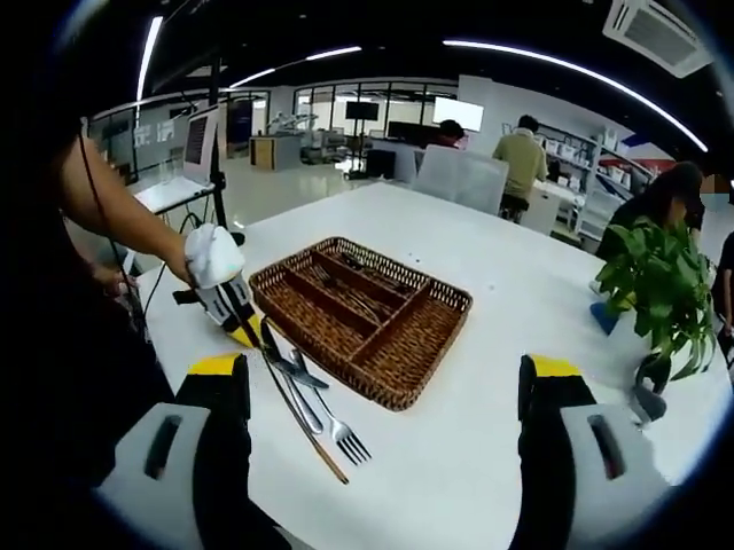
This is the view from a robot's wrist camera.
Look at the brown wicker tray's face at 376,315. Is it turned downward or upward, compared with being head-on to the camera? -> Up.
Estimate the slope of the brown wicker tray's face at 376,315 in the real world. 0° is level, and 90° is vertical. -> 1 degree.
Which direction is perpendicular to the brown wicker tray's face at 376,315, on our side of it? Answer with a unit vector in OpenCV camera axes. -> [0.07, -0.79, -0.61]
